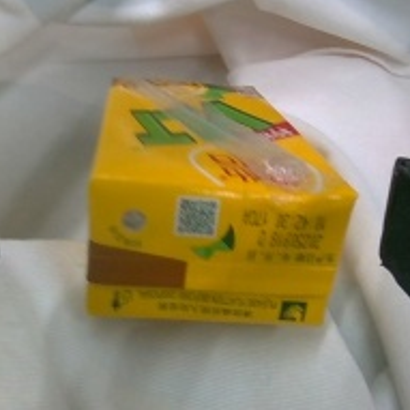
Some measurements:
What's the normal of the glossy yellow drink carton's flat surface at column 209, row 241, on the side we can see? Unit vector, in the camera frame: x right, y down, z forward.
x=0.11, y=0.44, z=-0.89
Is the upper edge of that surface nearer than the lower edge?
yes
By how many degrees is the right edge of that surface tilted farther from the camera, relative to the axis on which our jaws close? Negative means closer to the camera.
0
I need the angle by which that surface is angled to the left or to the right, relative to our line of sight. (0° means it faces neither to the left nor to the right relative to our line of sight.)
right by 8°
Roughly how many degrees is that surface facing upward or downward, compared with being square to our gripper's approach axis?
down by 1°
